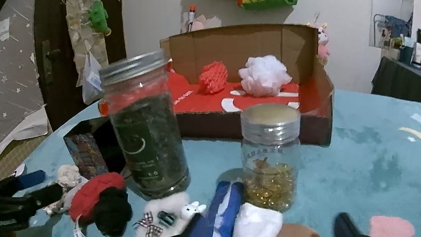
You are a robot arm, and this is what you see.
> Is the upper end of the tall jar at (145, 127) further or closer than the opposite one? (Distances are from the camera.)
Closer
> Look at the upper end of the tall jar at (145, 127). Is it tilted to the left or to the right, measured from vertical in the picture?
Left
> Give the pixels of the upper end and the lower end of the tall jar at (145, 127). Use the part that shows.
(131, 57) and (169, 196)
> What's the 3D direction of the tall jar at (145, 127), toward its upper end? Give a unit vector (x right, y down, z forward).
[-0.13, -0.91, -0.39]
